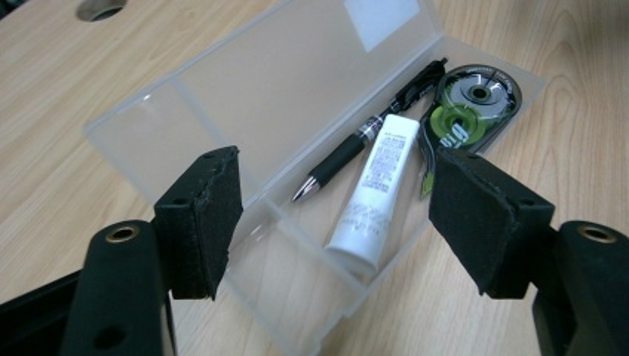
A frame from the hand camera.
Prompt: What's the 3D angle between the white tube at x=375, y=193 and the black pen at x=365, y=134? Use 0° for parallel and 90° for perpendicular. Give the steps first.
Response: Ends: lower x=347, y=268; upper x=402, y=117
Axis, upper to lower (right, down, forward): [-0.39, 0.78, -0.49]
Other ends: right x=447, y=60; left x=292, y=200
Other axis, left to right: [0.71, -0.64, 0.31]
Result: 23°

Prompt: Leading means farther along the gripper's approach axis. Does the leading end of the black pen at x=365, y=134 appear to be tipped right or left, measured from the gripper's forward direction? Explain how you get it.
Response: Ends: right x=447, y=60; left x=292, y=200
Axis, left to right (right, down, forward): [0.71, -0.64, 0.31]
Fingers: [0.00, -0.30, 0.95]
Result: Right

